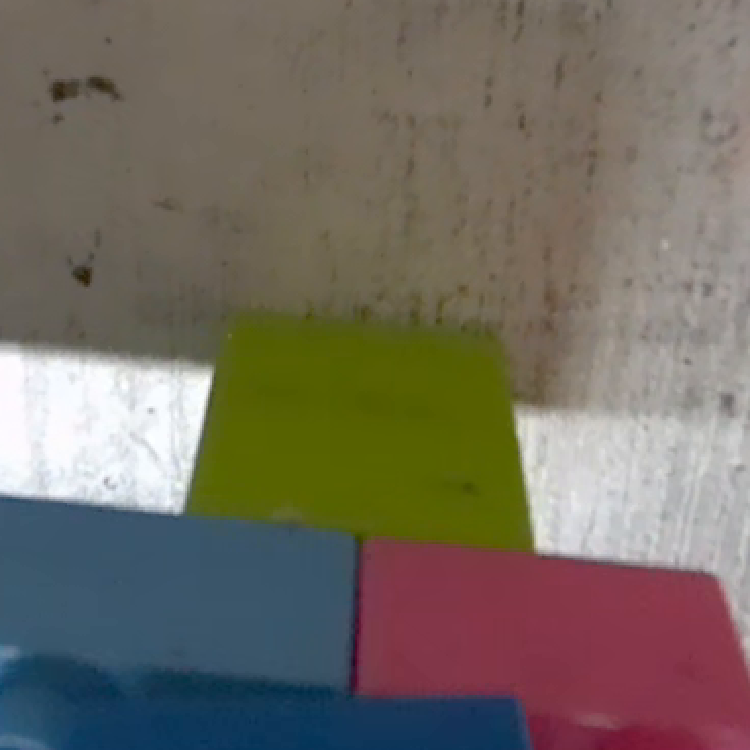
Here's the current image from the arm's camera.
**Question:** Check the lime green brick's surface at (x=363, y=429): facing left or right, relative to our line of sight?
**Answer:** Right

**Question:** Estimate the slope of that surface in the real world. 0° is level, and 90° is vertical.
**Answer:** 88°

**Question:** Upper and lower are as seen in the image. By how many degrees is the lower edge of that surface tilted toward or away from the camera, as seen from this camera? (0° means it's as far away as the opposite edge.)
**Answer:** Toward by 59°

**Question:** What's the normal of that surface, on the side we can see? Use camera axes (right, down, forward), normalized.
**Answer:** [0.12, -0.87, -0.47]

